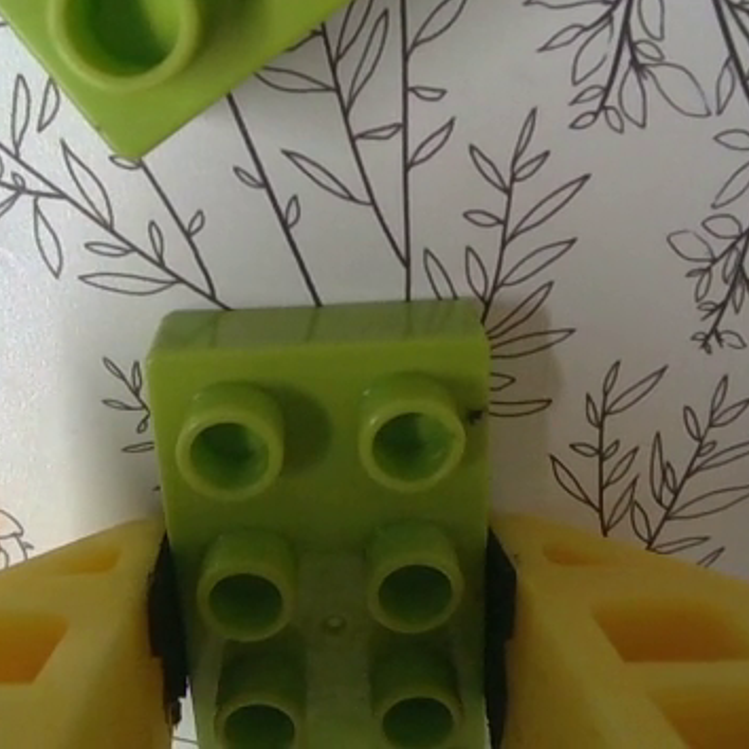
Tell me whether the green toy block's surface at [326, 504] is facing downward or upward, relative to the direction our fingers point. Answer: up
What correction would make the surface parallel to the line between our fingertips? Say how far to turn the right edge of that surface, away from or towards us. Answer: 0°
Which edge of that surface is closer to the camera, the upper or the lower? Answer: upper
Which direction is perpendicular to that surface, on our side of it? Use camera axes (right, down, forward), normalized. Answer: x=0.06, y=0.41, z=-0.91
